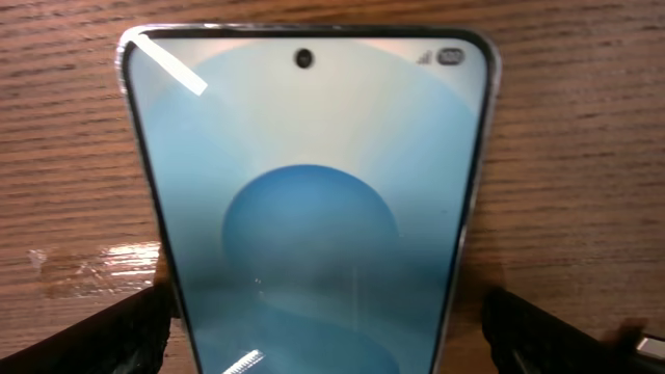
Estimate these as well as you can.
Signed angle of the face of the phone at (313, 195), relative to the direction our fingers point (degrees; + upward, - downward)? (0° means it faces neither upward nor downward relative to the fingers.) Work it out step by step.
Normal (right, down, forward): [0.02, 0.39, -0.92]
Fingers: [0.01, -0.44, 0.90]
Result: 3
